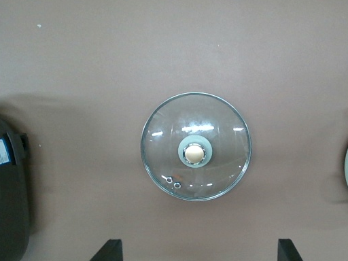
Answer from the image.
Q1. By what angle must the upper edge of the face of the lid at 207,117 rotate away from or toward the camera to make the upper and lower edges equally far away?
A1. Turn it away from the camera by 4 degrees

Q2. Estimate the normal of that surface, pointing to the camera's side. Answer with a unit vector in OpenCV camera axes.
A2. (-0.13, 0.12, -0.98)

